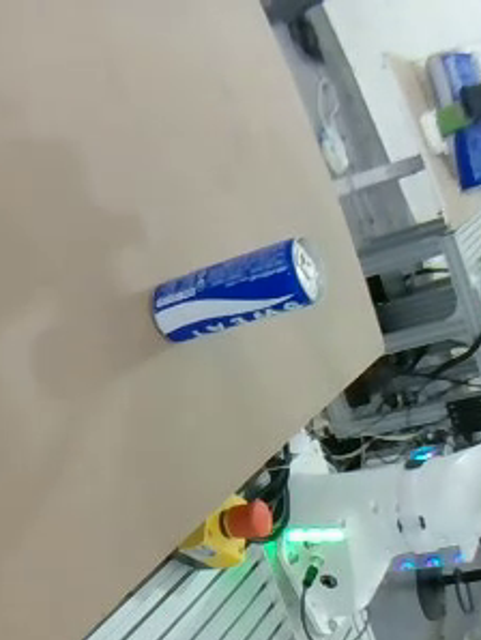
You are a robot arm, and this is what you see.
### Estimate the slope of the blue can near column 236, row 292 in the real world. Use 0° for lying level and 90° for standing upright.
89°

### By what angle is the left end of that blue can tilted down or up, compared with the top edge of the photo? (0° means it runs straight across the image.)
Down by 19°

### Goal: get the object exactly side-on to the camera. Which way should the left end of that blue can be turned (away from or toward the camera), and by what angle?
Turn it toward the camera by 28°

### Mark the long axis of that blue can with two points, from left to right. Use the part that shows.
column 154, row 321 and column 318, row 265

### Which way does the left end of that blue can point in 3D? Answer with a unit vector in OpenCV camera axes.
x=-0.84, y=0.28, z=0.47

